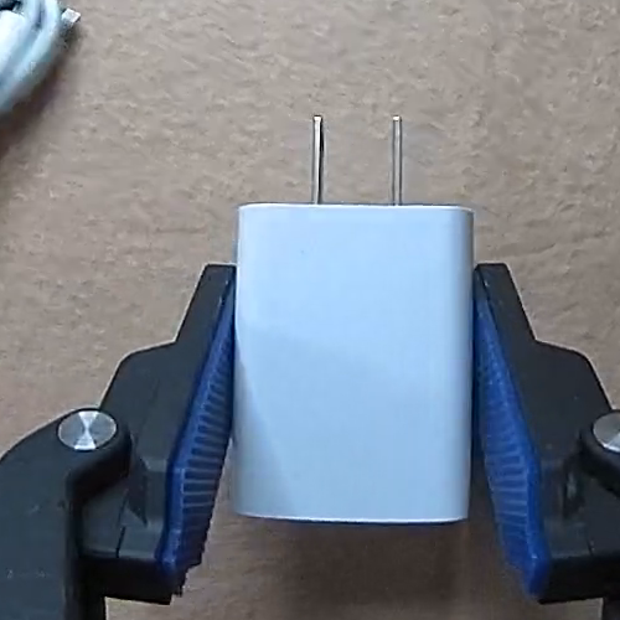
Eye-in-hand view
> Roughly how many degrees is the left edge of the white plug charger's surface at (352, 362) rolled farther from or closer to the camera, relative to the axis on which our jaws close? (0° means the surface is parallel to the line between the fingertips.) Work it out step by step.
Normal (right, down, forward): x=-0.11, y=-0.04, z=-0.99
Line between the fingertips: x=1.00, y=0.01, z=-0.05
Result: Farther from the camera by 3 deg.
